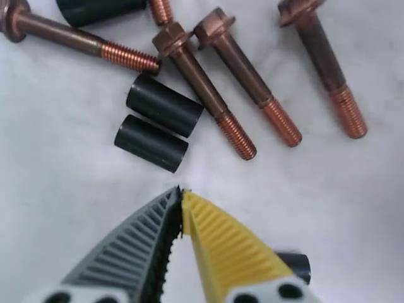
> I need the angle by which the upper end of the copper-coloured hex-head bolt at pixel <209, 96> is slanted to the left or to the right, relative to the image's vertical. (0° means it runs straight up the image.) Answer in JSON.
{"direction": "left", "degrees": 35}
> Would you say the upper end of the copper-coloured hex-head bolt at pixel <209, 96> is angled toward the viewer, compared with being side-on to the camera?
Yes
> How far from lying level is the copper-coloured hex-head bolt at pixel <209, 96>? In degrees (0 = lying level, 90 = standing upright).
5°
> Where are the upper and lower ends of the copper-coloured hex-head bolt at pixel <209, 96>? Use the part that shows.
<162, 29> and <253, 157>
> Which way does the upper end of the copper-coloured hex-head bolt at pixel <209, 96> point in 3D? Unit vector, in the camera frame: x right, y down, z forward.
(-0.58, -0.75, -0.31)
